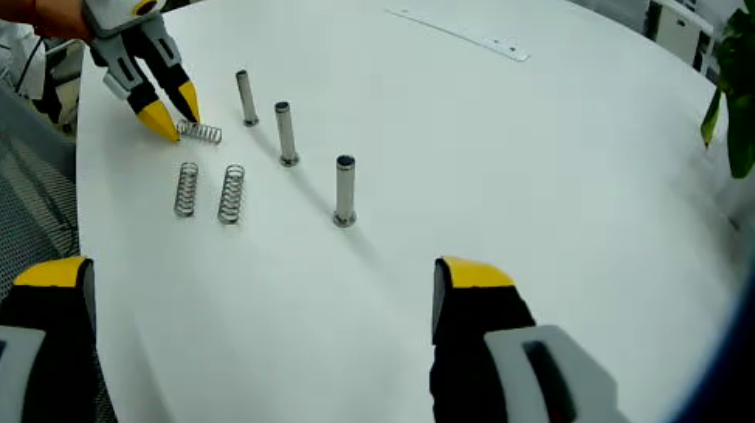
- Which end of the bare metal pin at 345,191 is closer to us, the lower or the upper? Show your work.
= Ends: lower 344,227; upper 345,155
Axis, upper to lower (right, down, forward): [-0.08, 0.62, 0.78]
Result: the upper end
